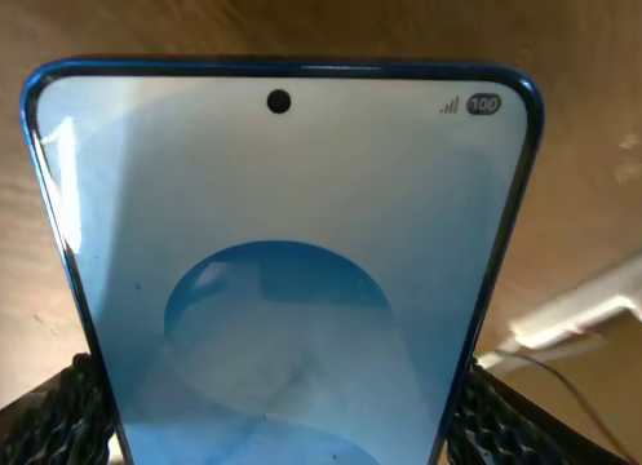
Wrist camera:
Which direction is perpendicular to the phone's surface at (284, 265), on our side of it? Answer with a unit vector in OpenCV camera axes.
(0.04, 0.48, -0.88)
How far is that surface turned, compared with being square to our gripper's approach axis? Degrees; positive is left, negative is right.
1
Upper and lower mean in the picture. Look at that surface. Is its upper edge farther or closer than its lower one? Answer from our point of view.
Closer
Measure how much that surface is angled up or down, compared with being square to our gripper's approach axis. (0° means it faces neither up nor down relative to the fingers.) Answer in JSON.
{"direction": "down", "degrees": 3}
